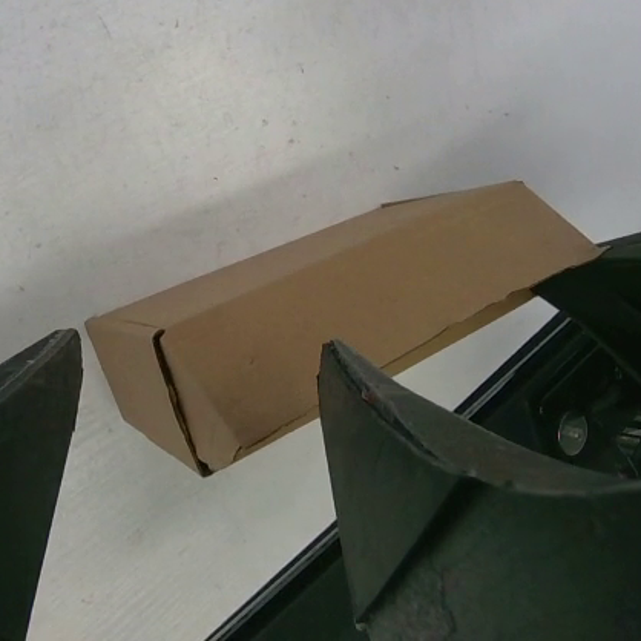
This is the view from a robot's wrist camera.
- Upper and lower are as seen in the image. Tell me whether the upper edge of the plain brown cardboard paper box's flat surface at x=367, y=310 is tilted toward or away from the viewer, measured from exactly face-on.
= away
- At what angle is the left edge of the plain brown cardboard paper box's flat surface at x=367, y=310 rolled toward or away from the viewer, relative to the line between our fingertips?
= toward by 9°
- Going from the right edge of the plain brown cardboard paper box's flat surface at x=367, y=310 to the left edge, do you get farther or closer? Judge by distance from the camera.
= closer
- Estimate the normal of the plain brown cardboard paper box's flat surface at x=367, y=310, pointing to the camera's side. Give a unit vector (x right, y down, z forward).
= x=0.28, y=-0.57, z=-0.77
